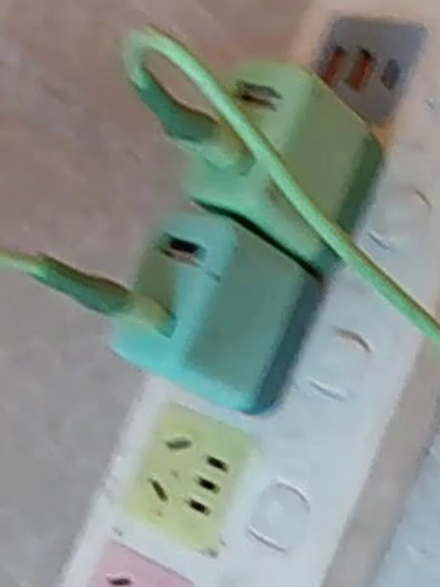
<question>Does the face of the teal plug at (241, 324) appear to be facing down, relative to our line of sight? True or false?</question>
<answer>True</answer>
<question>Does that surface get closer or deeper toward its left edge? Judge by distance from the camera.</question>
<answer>Closer</answer>
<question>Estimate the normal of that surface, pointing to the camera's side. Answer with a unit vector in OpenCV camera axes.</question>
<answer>[0.70, 0.22, -0.68]</answer>
